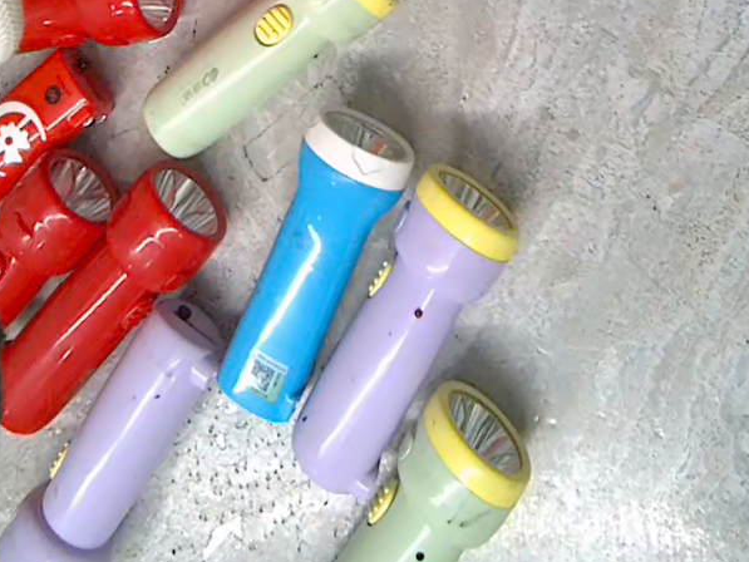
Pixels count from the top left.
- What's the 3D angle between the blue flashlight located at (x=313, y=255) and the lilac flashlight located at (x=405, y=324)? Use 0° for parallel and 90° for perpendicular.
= 7°.
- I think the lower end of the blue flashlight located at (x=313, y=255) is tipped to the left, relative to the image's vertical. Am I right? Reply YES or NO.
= YES
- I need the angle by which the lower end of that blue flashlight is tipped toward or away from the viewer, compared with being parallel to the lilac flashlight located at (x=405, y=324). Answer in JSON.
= {"direction": "none", "degrees": 0}
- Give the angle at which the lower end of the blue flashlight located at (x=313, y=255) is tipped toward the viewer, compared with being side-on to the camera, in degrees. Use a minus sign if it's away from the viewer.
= -28
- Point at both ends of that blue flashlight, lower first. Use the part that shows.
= (x=251, y=412) and (x=368, y=116)
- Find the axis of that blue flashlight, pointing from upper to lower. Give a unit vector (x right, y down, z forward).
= (-0.38, 0.81, 0.45)
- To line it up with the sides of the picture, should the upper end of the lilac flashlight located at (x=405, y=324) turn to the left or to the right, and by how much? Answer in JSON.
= {"turn": "left", "degrees": 29}
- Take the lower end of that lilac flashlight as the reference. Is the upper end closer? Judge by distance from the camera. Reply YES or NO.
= YES
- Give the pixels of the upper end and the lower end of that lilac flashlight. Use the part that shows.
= (x=482, y=184) and (x=316, y=484)
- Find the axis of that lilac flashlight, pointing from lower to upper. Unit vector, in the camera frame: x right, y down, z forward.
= (0.49, -0.76, -0.44)
